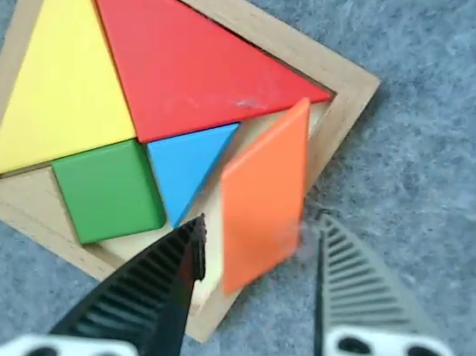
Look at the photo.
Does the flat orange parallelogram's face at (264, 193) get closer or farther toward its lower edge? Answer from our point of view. farther
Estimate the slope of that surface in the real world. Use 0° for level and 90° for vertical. 2°
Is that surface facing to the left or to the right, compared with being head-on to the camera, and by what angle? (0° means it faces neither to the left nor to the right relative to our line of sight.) 4° left
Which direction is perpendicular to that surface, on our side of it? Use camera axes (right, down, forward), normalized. [-0.13, 0.32, -0.94]
